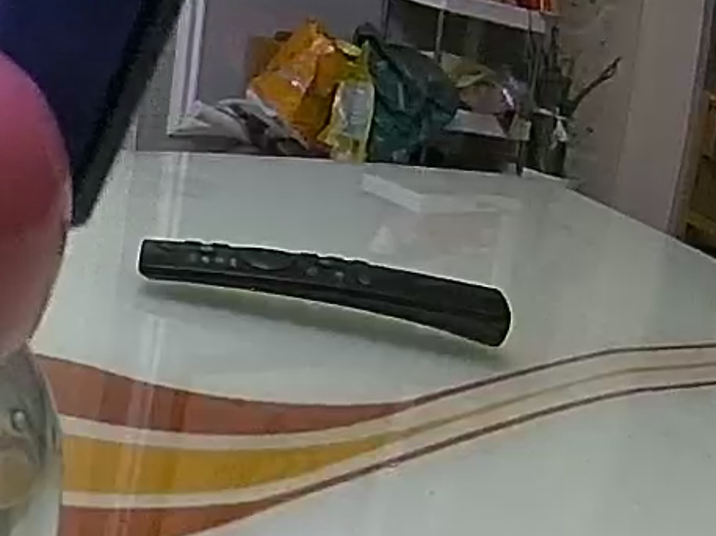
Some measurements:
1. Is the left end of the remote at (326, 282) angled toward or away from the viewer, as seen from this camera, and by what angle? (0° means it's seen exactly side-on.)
9 deg toward the viewer
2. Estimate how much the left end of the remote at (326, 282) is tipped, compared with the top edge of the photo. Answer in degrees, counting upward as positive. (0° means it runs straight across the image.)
10
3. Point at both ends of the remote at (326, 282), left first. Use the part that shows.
(139, 251) and (511, 317)
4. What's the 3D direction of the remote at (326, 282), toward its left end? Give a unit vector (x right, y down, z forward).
x=-0.97, y=-0.15, z=-0.17
